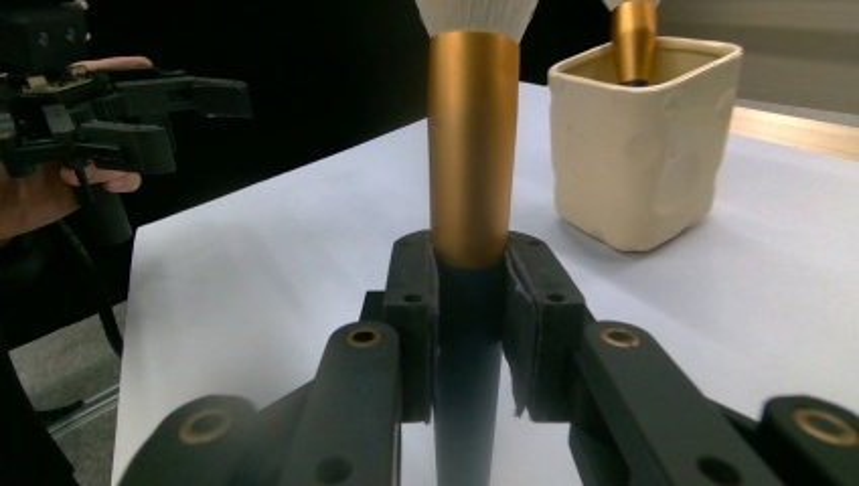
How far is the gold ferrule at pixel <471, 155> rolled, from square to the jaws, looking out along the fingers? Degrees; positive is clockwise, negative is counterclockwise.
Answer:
1
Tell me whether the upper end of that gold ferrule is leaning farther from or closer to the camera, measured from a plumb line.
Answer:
Farther from the camera
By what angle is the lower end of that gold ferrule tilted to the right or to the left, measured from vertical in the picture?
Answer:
To the left by 3 degrees
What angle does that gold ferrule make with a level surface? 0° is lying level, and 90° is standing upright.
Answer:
64 degrees
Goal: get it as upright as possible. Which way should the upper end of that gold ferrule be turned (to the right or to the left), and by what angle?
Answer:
Turn it to the left by 14 degrees
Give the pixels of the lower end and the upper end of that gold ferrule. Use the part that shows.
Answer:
<465, 267> and <477, 31>
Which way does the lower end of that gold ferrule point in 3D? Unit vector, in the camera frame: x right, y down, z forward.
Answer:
(-0.03, 0.97, 0.24)
